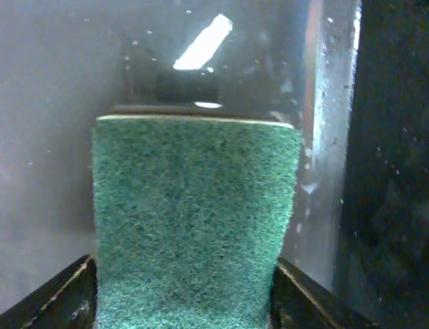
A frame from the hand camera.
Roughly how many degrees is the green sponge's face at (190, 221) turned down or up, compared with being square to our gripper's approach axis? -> up by 14 degrees
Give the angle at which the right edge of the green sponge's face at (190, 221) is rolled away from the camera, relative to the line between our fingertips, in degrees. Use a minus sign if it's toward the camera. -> 0
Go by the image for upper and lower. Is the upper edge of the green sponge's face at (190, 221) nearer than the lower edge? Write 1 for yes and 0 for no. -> 1
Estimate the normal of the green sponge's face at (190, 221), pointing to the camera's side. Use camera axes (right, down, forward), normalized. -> x=0.10, y=0.19, z=-0.98
